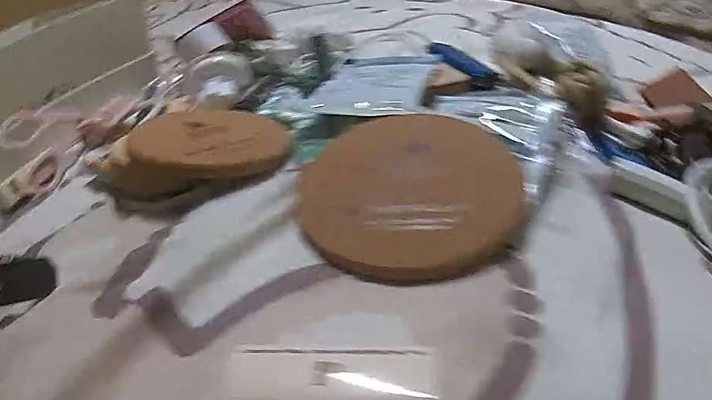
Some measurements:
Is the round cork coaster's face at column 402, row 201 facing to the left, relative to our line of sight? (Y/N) Y
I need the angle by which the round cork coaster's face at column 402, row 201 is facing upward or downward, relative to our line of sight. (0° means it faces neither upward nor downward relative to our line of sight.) 46 deg upward.
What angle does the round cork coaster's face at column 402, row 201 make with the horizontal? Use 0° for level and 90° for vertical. 16 deg.
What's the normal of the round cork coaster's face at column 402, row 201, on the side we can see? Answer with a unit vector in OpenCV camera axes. x=-0.21, y=-0.71, z=-0.67
